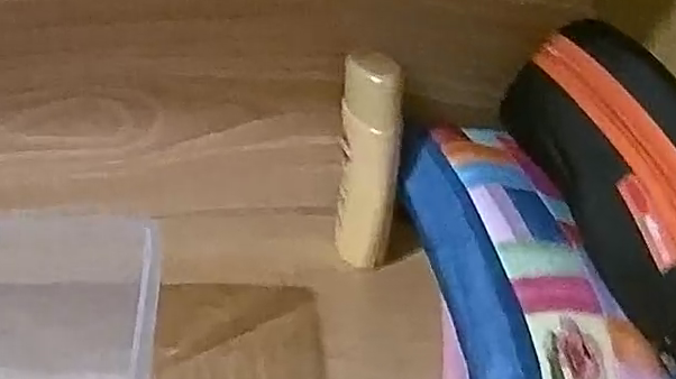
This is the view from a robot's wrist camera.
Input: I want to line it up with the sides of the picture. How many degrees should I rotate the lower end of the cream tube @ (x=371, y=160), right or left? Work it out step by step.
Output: Ends: lower (x=359, y=269); upper (x=375, y=51)
Result: Turn it right by 4°.
